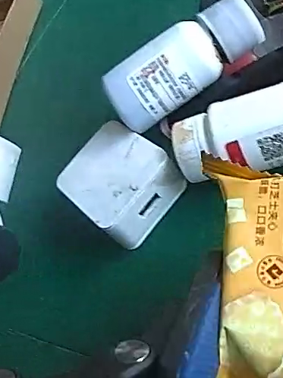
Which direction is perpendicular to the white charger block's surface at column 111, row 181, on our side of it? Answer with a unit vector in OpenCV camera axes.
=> x=-0.48, y=-0.48, z=-0.73
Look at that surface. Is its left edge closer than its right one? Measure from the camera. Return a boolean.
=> false
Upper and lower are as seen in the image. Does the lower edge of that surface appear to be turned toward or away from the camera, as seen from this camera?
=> toward the camera
